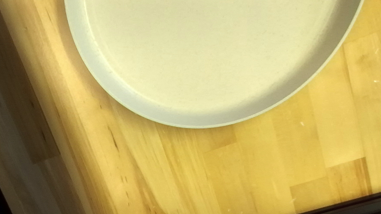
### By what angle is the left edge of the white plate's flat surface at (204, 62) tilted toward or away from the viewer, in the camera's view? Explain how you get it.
Normal (right, down, forward): (0.03, 0.18, -0.98)
Result: toward by 3 degrees

